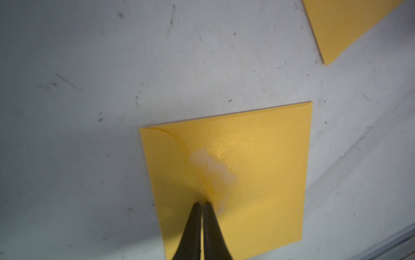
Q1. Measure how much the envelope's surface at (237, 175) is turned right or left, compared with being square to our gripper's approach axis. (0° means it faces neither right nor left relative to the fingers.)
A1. right by 11 degrees

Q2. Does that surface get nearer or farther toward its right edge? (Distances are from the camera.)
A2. farther

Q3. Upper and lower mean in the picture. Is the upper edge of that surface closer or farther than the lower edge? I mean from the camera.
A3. closer

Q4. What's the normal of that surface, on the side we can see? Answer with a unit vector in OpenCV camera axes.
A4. (0.21, 0.26, -0.94)

